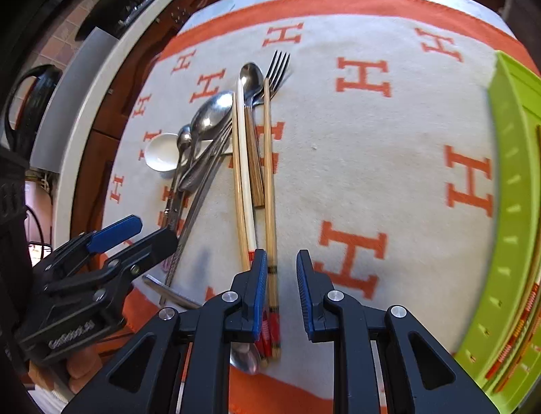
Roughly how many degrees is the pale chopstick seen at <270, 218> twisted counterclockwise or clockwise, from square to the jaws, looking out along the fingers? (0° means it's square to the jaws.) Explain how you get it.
Ends: upper <266, 78>; lower <276, 358>
Axis, lower to upper (right, down, forward): (-0.03, -0.99, 0.13)
Fingers: (0.04, -0.26, 0.97)
Result: CCW by 3°
